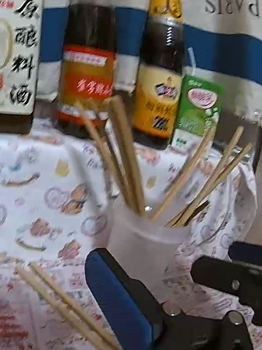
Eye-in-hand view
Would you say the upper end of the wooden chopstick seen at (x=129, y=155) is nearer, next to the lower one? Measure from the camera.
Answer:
yes
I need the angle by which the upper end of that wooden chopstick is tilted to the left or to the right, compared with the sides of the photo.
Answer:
14 deg left
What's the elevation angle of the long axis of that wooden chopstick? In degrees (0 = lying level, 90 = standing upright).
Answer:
56 deg
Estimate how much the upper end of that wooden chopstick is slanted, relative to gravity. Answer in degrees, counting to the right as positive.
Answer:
-25
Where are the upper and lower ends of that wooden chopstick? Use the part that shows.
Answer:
(x=112, y=96) and (x=140, y=215)
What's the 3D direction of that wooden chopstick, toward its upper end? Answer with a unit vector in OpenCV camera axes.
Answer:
[-0.18, -0.76, -0.62]
